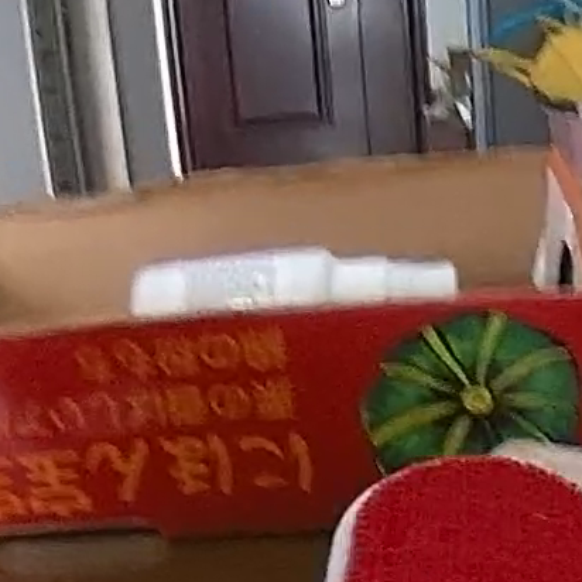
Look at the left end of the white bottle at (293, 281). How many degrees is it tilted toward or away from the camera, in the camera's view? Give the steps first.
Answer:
Ends: left (129, 291); right (457, 276)
Axis, right to left (right, down, forward): [-0.99, 0.03, 0.10]
Result: away by 6°
